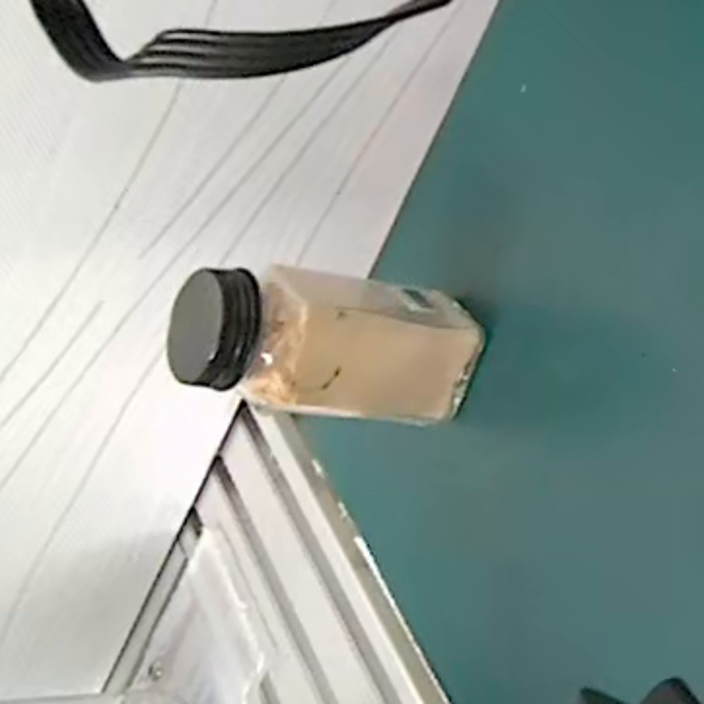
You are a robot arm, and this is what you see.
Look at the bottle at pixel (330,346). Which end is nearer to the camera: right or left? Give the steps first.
Ends: right (478,375); left (170,315)
Axis, left to right (right, down, forward): x=0.88, y=0.20, z=0.43
Result: Left.
